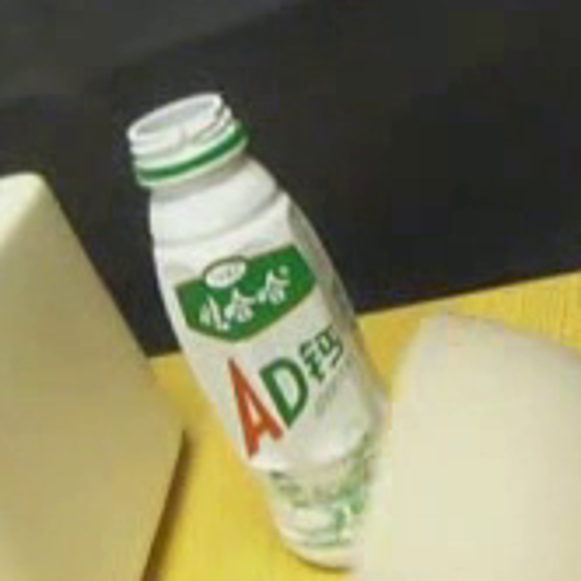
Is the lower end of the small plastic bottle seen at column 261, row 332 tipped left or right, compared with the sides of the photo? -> Right.
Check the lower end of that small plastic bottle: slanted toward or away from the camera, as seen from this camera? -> Away.
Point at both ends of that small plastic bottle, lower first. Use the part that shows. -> column 358, row 560 and column 174, row 101
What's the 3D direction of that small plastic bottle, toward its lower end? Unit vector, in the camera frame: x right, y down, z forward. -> [0.31, 0.92, 0.22]
